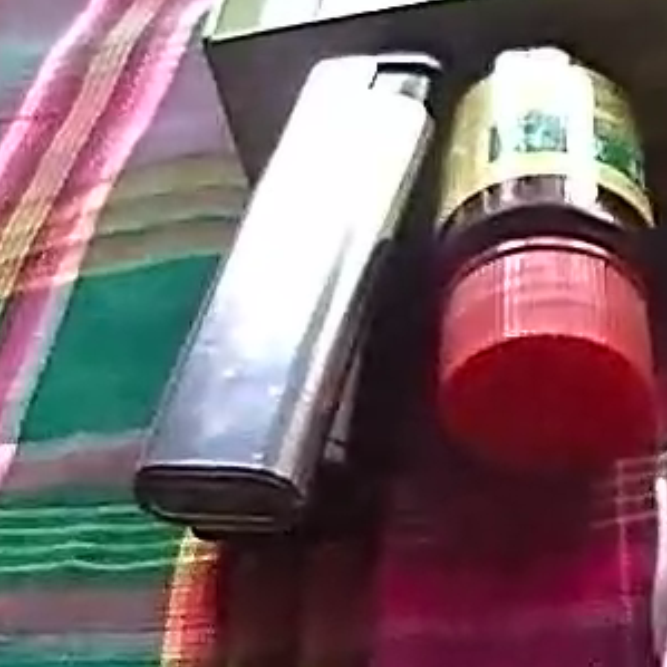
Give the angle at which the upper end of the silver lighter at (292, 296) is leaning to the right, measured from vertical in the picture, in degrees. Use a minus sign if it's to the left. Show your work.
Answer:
Ends: upper (388, 58); lower (211, 539)
Result: 20
